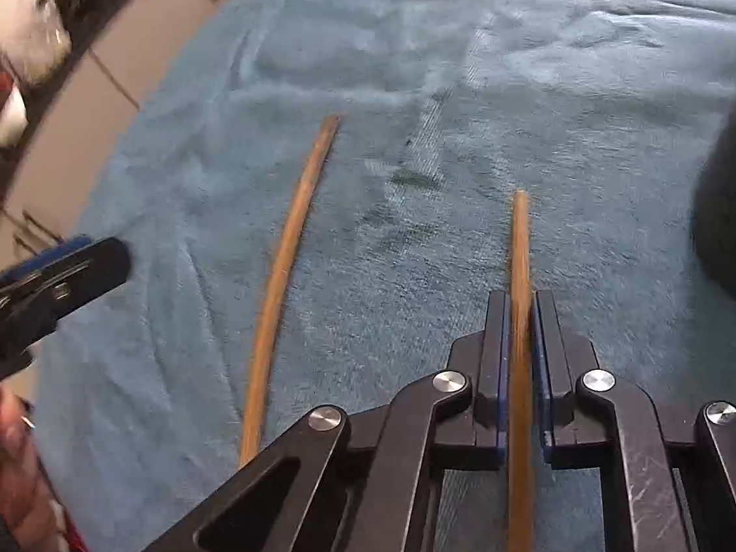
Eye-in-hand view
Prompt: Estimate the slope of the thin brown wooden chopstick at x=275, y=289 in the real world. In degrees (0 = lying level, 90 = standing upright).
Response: 1 deg

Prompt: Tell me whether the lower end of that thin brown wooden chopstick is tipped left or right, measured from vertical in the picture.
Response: Left

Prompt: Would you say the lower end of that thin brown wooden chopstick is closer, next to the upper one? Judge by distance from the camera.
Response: Yep

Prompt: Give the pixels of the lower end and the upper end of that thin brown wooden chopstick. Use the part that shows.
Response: x=248, y=469 and x=333, y=114

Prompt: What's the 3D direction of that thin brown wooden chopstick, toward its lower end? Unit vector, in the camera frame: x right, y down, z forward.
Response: [-0.21, 0.95, -0.25]

